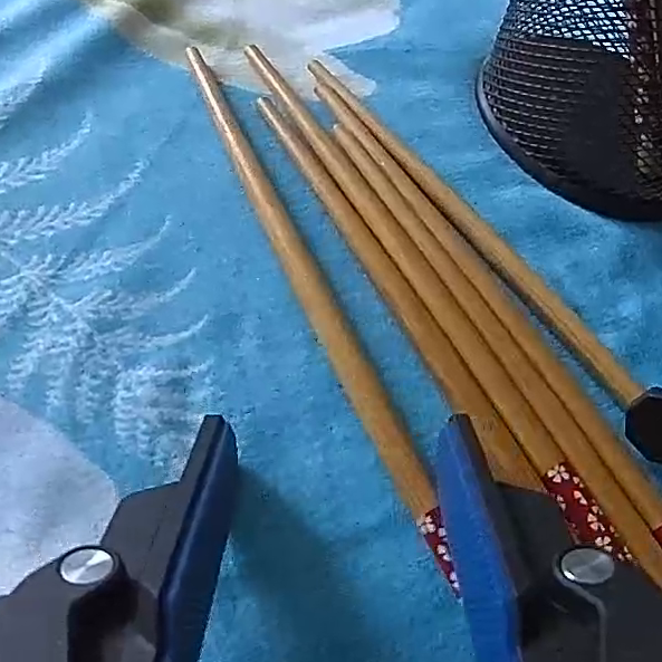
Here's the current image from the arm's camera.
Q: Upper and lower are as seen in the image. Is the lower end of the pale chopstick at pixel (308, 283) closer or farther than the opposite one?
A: Closer.
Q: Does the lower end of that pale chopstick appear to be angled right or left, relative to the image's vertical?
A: Right.
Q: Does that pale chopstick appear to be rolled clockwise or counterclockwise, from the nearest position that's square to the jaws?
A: Counterclockwise.
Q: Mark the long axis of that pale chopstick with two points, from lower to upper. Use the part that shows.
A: (431, 515) and (188, 49)
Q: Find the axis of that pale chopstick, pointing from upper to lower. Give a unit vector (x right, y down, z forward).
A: [0.42, 0.81, -0.42]
